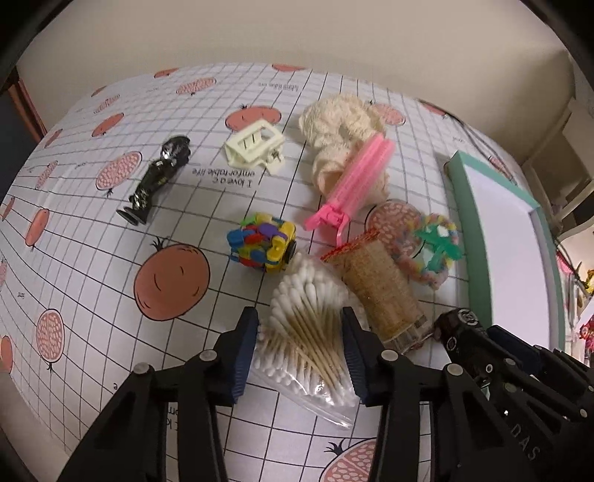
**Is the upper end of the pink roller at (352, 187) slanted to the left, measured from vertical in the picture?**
No.

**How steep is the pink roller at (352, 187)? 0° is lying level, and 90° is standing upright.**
19 deg.

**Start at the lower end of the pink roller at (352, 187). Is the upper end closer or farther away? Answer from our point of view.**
Farther away.

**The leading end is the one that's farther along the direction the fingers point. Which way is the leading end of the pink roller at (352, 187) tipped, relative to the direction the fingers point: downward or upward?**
Up.

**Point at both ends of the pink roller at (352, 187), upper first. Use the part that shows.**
(387, 138) and (317, 237)

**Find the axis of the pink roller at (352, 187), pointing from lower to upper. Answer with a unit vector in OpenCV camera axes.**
(0.58, -0.81, 0.10)

